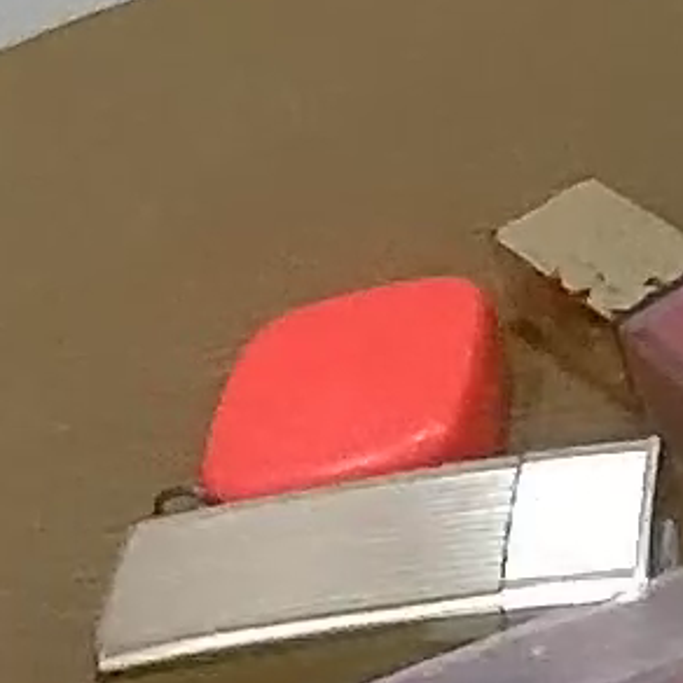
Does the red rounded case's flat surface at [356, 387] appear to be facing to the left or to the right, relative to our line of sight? to the left
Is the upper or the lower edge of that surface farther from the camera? the upper edge
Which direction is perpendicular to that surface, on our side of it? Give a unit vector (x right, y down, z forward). (-0.37, -0.73, -0.57)
